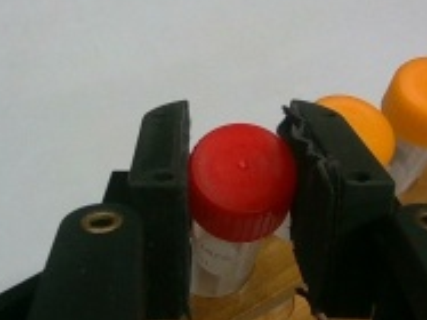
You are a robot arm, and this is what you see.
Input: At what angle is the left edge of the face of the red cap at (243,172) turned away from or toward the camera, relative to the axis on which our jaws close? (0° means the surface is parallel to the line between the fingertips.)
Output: 3 deg toward
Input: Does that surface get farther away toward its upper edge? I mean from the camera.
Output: yes
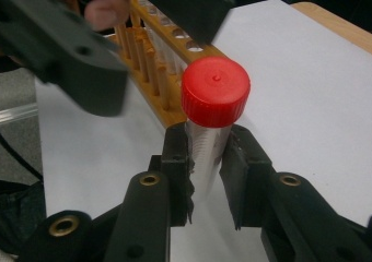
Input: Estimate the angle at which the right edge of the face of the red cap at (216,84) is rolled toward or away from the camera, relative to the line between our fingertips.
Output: 3 deg away
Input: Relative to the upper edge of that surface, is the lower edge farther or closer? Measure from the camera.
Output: closer
